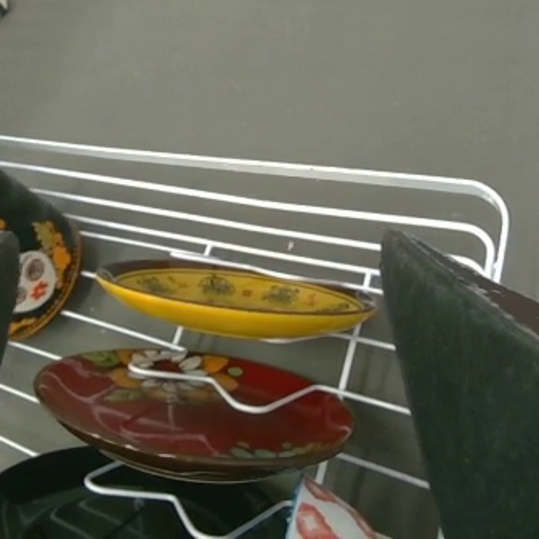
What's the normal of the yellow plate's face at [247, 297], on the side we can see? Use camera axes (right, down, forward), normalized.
[0.01, -0.95, -0.30]

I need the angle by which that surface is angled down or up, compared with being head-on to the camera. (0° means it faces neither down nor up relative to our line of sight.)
70° up

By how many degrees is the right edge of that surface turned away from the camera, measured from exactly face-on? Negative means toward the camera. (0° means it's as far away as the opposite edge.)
1

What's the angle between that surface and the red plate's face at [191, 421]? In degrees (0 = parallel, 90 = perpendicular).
12°

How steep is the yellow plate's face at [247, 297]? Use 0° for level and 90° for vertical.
52°

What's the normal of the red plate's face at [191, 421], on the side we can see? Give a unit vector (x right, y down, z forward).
[0.14, -0.98, -0.13]

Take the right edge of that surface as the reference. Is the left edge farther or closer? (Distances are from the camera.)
Closer

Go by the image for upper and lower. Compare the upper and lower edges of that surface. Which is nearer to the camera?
The lower edge

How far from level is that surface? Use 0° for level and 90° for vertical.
64°

